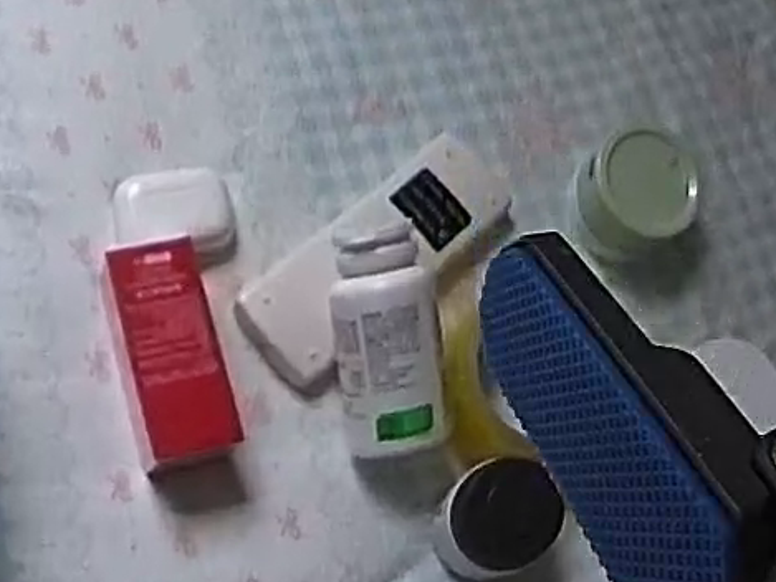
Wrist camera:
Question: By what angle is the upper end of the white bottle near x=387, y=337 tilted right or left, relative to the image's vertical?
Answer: left by 6°

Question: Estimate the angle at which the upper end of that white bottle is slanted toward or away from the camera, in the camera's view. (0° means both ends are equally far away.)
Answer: toward the camera by 5°

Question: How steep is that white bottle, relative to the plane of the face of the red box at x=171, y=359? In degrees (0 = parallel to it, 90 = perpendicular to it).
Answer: 18°

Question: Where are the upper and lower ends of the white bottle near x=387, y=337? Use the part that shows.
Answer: x=372, y=219 and x=399, y=456

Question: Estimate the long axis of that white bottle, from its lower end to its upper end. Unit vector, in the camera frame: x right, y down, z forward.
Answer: (-0.14, -0.99, -0.04)

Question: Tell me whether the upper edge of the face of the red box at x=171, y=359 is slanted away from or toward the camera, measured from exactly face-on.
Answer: away from the camera

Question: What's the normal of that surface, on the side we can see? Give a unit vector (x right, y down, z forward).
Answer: (0.29, -0.32, -0.90)

